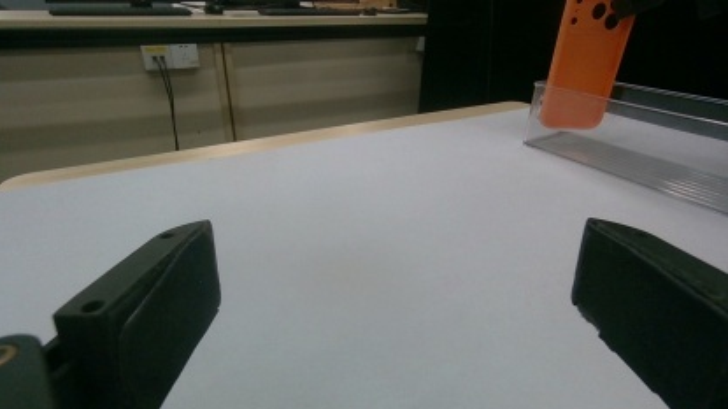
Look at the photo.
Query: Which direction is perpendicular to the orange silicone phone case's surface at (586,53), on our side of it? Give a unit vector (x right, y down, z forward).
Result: [-0.26, 0.37, -0.89]
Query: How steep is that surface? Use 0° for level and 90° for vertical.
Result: 85°
